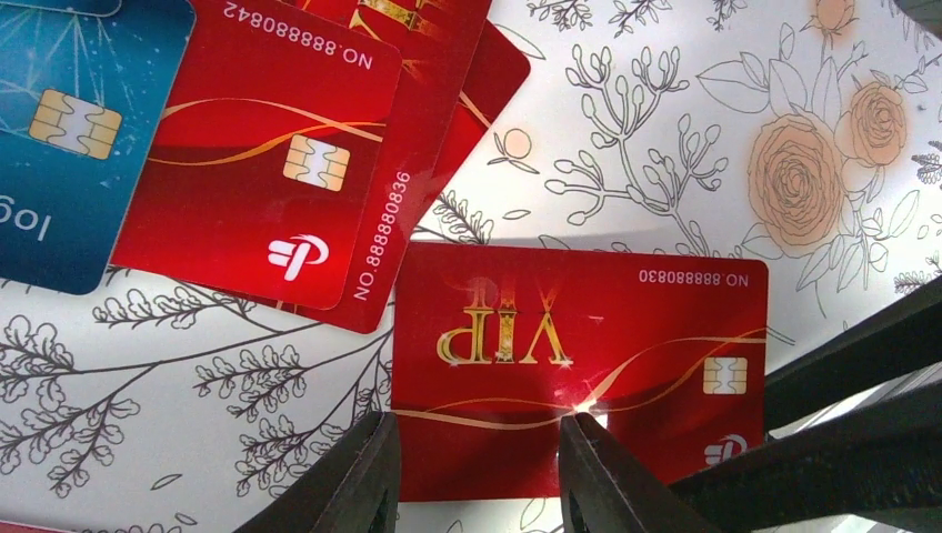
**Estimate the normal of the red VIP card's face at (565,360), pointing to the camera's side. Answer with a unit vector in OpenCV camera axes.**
[0.15, 0.00, -0.99]

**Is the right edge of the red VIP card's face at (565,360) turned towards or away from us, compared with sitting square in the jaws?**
Away.

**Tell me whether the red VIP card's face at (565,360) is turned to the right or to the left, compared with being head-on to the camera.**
Right.

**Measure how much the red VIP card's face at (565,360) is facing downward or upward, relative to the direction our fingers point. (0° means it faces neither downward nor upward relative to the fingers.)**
25 degrees up.

